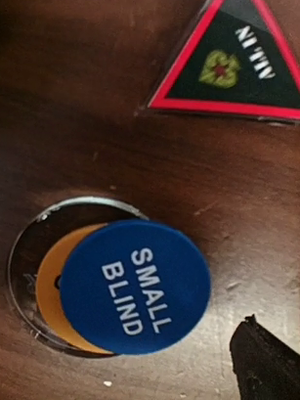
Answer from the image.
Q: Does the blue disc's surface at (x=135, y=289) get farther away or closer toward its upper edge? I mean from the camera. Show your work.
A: Normal (right, down, forward): (0.15, 0.14, -0.98)
Result: closer
